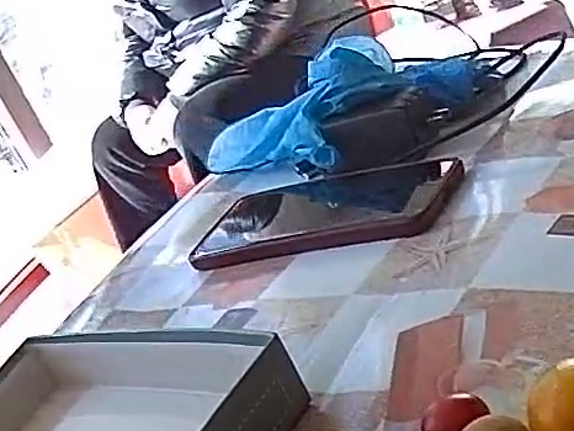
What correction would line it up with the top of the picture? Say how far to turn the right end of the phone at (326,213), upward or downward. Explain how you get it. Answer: Ends: right (468,192); left (186,245)
Result: Turn it 11 deg downward.
